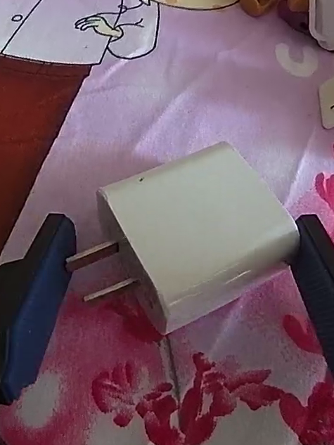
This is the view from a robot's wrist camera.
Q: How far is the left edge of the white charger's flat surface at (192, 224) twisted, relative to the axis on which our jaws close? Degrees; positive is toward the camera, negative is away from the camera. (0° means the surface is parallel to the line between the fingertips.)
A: 6
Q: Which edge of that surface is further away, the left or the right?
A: Right
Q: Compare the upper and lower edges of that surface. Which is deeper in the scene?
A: Upper
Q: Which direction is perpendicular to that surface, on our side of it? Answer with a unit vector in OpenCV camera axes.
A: (0.09, -0.46, -0.89)
